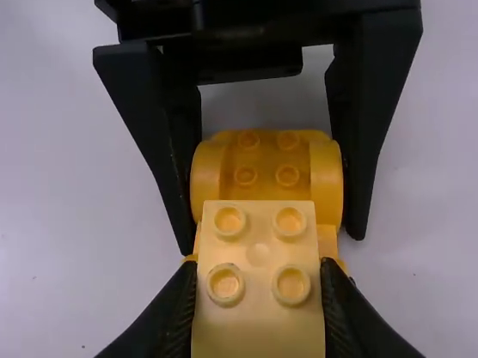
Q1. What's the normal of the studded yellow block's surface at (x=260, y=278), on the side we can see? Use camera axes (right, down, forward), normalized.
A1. x=-0.09, y=-0.50, z=-0.86

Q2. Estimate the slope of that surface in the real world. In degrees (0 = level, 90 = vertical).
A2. 4°.

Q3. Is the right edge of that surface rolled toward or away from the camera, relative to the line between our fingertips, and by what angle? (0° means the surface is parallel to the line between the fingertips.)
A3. Toward by 2°.

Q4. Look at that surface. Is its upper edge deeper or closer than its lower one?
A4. Deeper.

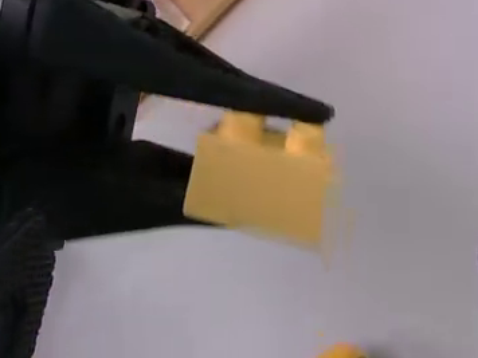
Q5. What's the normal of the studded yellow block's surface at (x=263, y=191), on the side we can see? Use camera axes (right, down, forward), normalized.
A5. x=-0.11, y=0.28, z=-0.95

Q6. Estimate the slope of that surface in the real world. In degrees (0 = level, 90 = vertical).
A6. 54°.

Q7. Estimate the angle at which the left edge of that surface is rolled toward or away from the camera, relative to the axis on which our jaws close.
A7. Away by 3°.

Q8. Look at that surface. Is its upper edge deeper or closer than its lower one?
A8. Closer.

